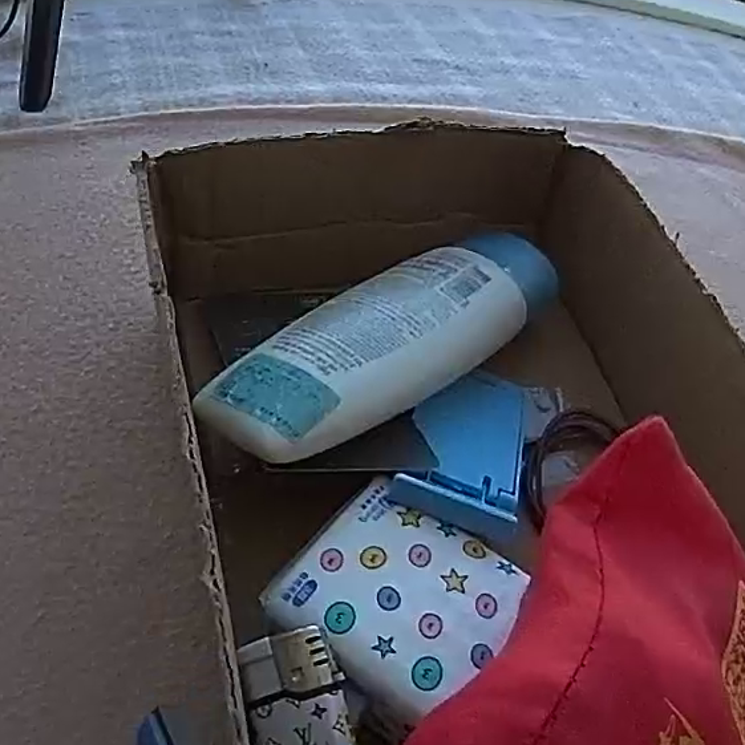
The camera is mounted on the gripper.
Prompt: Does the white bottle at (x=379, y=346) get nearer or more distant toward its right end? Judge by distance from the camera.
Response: more distant

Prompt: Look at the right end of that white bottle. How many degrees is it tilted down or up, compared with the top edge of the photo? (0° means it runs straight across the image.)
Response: 30° up

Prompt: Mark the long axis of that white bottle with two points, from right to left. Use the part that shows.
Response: (x=542, y=249) and (x=211, y=443)

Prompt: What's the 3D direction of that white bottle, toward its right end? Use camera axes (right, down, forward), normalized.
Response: (0.68, -0.40, 0.62)

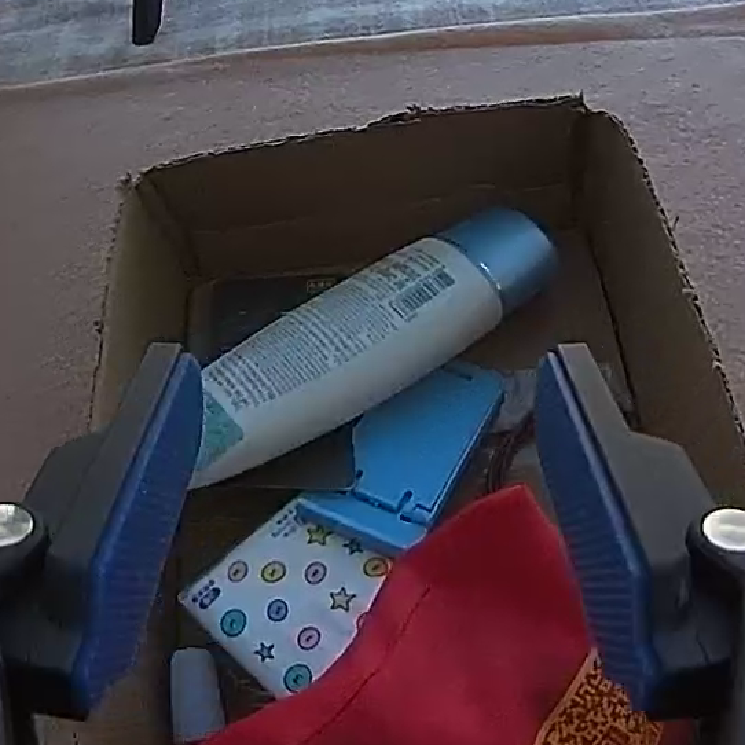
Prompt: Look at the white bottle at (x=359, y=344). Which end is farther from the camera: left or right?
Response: the right end

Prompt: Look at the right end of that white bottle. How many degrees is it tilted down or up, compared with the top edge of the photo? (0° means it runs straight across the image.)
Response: 32° up

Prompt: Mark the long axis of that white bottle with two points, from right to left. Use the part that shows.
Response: (x=541, y=227) and (x=173, y=455)

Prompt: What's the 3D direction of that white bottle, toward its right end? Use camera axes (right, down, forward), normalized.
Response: (0.81, -0.52, 0.26)

